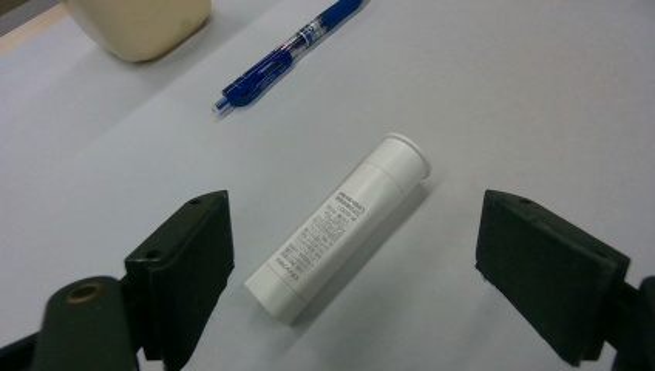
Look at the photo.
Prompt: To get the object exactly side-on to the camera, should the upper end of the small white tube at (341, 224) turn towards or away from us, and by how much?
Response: Turn it 13° towards us.

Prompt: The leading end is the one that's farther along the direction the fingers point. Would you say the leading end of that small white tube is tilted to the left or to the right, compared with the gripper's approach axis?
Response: Right.

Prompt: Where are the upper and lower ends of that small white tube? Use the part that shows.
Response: (415, 144) and (264, 306)

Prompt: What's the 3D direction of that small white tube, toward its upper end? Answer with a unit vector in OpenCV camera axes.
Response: (0.68, -0.69, 0.25)

